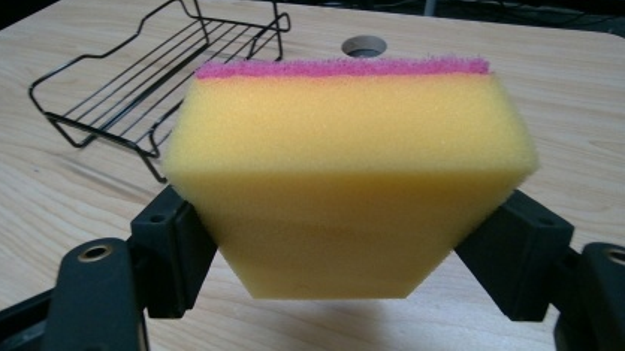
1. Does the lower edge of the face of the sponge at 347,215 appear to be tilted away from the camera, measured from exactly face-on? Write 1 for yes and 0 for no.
1
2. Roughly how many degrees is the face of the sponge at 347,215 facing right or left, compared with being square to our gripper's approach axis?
2 degrees left
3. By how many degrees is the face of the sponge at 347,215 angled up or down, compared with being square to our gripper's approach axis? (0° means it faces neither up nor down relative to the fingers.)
38 degrees down
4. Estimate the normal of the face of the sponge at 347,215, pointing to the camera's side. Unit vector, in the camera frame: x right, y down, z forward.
[-0.02, 0.83, -0.55]
